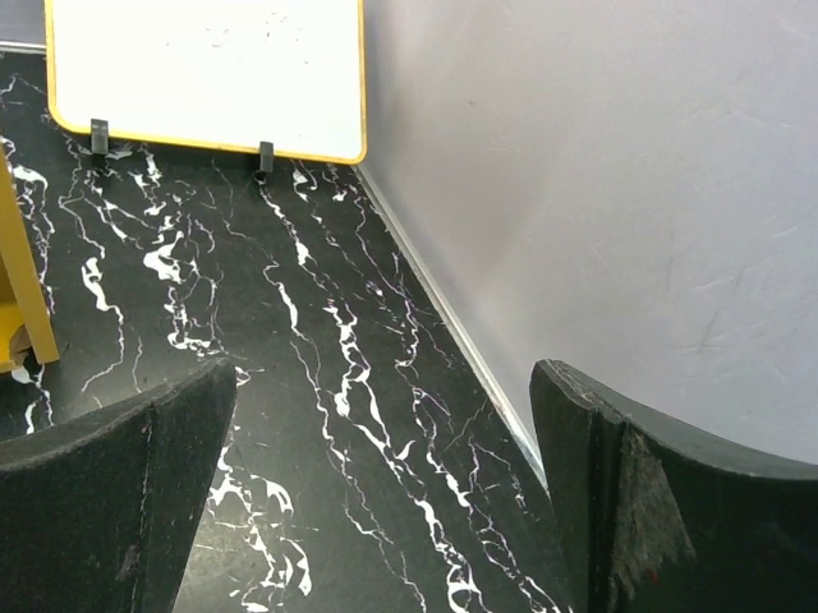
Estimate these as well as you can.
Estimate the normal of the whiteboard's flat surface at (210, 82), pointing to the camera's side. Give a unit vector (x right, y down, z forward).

x=0.49, y=-0.01, z=-0.87

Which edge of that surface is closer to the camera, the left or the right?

Left

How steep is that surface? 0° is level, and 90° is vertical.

34°

